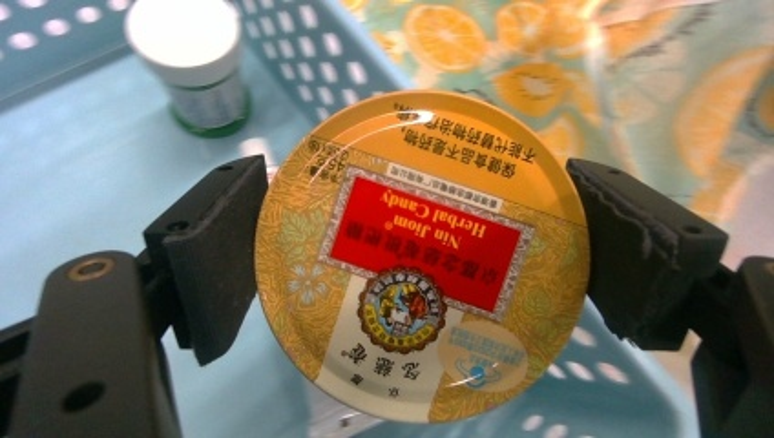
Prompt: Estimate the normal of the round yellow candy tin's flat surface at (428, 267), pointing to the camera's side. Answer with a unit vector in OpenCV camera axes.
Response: (-0.01, 0.00, -1.00)

